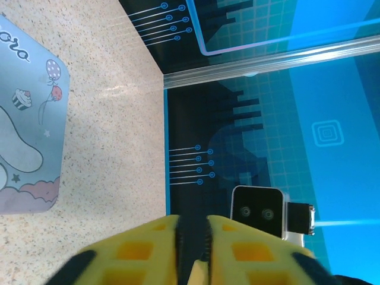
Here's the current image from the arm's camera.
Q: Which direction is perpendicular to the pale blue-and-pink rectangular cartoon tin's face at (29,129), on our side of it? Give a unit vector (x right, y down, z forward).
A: [0.97, -0.11, -0.21]
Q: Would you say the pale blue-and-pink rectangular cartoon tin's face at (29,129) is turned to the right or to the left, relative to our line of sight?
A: right
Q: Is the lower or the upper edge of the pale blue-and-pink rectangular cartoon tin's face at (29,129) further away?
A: upper
